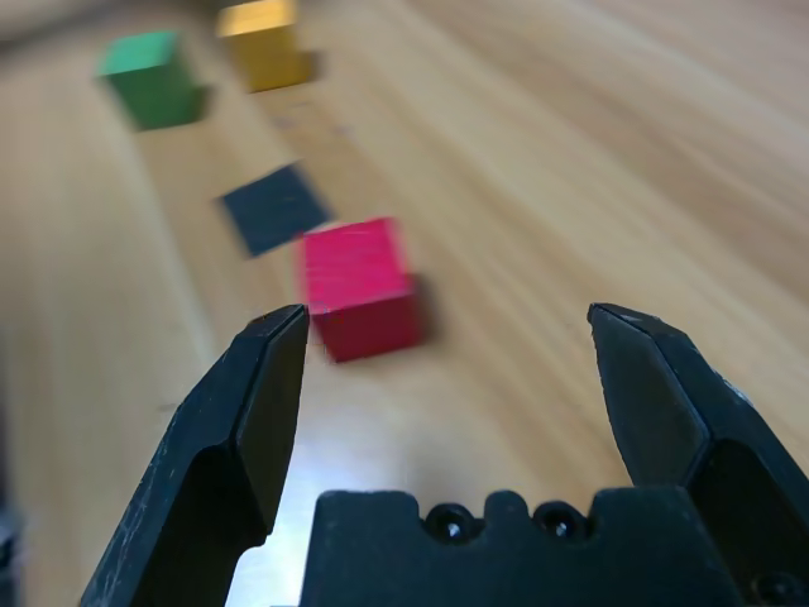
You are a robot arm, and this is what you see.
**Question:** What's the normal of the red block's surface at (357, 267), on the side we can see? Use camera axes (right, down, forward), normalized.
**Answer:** (-0.12, -0.51, -0.85)

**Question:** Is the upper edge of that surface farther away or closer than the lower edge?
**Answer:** farther away

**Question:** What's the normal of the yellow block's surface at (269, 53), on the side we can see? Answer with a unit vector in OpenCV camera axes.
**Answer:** (0.09, 0.81, -0.57)

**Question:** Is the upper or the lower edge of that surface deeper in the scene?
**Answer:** lower

